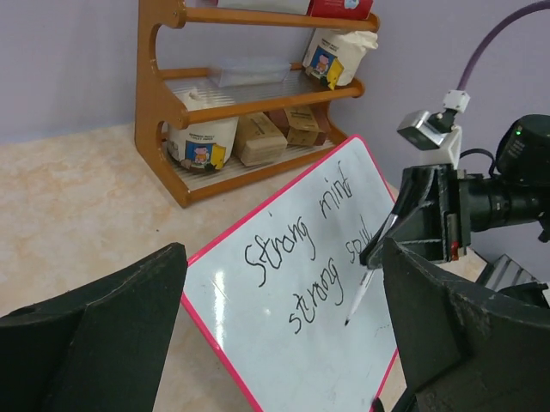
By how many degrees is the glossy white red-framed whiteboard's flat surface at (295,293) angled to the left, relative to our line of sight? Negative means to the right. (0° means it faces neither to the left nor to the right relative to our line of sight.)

-44

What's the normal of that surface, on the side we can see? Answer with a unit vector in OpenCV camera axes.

(0.65, -0.23, -0.72)

